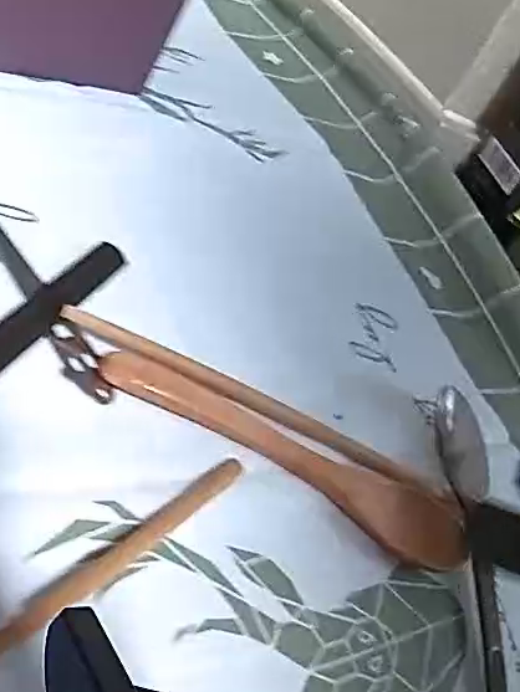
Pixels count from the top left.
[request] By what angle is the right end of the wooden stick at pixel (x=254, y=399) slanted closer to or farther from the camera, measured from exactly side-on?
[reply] Farther by 24°
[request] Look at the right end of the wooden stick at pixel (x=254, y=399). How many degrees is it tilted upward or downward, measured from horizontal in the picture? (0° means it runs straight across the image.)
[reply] Down by 26°
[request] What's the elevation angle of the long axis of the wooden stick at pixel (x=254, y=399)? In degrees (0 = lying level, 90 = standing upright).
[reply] 2°
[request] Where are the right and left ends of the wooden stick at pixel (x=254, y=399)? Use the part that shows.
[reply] (x=439, y=496) and (x=62, y=310)
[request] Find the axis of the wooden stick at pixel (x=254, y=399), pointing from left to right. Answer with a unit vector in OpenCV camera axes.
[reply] [0.84, 0.40, 0.36]
